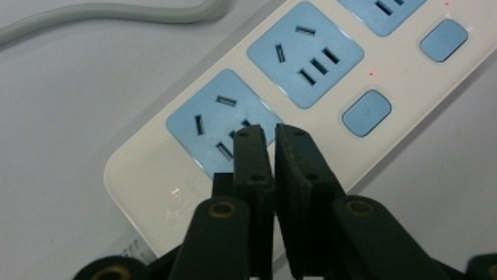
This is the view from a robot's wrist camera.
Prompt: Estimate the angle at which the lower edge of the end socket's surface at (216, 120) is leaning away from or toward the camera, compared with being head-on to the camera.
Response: 15° toward the camera

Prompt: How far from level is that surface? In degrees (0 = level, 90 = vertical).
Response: 1°

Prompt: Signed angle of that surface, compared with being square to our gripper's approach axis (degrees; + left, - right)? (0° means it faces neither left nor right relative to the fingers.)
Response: 6

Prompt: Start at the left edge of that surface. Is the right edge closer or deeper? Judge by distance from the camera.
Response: Closer

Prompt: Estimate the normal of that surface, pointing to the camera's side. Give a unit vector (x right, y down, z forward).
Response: (-0.07, -0.20, -0.98)

